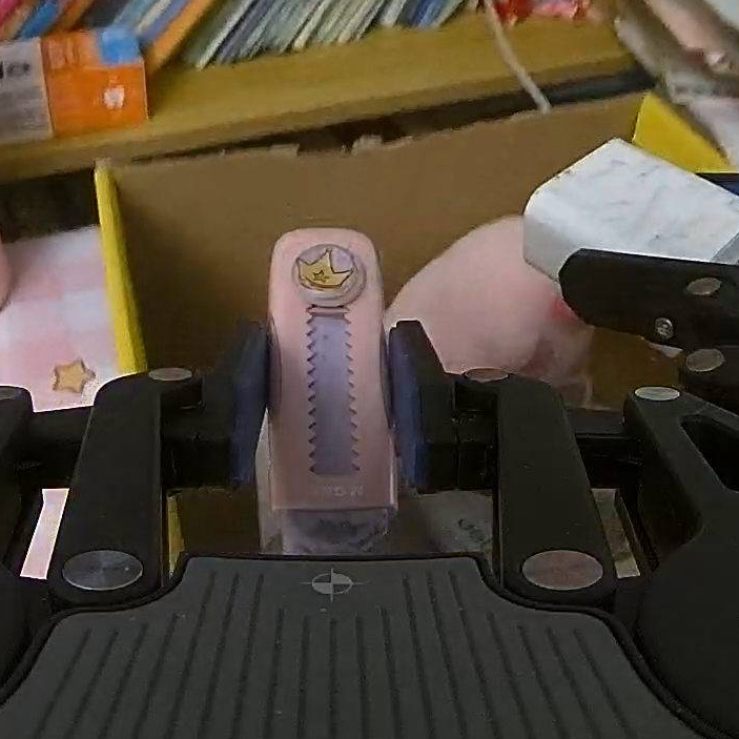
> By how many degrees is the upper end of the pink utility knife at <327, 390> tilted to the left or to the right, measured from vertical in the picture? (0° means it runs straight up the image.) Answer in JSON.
{"direction": "left", "degrees": 4}
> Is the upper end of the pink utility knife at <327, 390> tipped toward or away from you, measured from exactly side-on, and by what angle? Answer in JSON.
{"direction": "away", "degrees": 7}
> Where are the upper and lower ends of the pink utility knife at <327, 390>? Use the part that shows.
<316, 227> and <339, 552>
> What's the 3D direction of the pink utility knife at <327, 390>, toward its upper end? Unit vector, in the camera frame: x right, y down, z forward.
x=-0.08, y=-0.99, z=0.13
